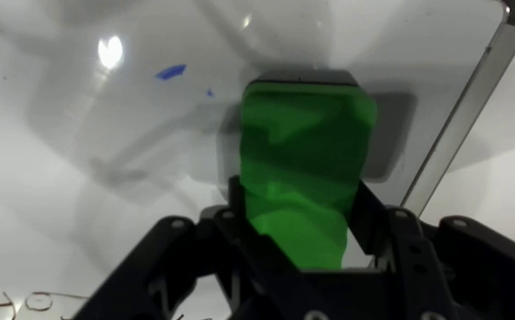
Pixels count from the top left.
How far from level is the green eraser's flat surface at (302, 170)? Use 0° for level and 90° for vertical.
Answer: 6°.
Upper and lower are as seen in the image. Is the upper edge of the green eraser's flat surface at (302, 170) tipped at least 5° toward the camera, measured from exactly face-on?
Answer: Yes.
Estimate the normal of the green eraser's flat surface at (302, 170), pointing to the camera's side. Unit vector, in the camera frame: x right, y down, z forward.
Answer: [0.02, 0.38, -0.93]
